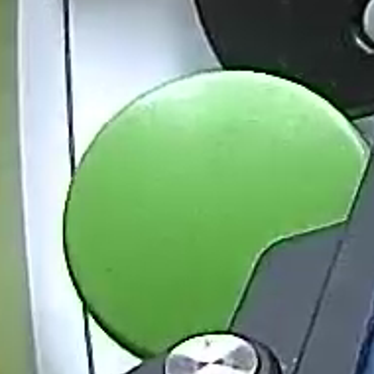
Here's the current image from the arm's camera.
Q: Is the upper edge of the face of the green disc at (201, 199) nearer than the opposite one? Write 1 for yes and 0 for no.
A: 0
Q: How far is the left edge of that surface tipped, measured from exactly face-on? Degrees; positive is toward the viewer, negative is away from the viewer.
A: -12
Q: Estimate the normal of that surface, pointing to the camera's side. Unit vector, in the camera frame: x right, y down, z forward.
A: [-0.19, -0.40, -0.89]
